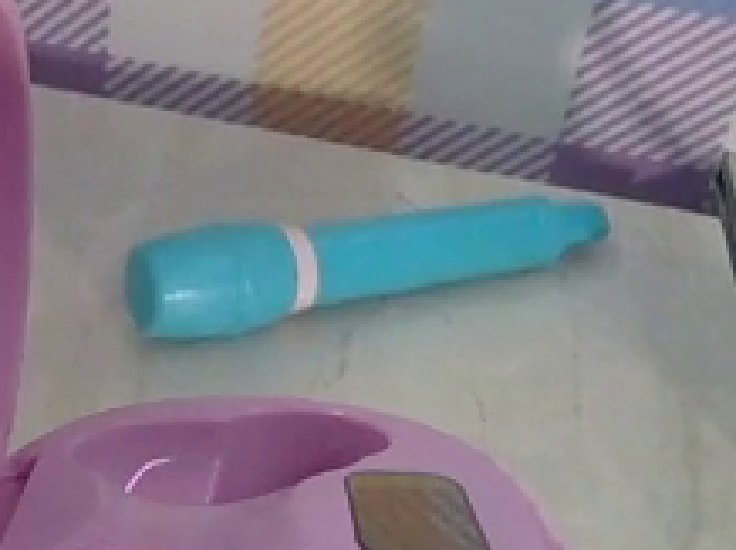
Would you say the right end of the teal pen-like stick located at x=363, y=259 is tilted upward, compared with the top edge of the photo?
Yes
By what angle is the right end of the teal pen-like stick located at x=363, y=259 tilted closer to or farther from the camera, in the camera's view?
35° farther from the camera
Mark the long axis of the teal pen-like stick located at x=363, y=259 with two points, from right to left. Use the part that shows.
x=607, y=222 and x=126, y=295
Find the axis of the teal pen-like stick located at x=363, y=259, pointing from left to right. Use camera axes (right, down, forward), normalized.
[0.82, -0.13, 0.56]
